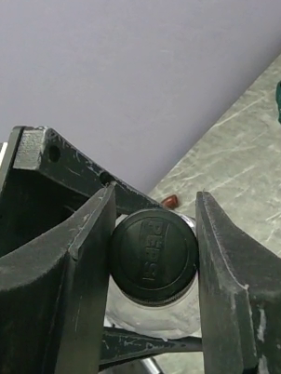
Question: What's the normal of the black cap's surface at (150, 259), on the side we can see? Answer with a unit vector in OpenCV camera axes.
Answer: [-0.13, -0.21, -0.97]

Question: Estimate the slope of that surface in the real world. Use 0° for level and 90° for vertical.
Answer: 32°

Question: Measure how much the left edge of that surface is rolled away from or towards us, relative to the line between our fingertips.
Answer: away by 3°

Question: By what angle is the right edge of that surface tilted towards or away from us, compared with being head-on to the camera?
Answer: towards by 6°

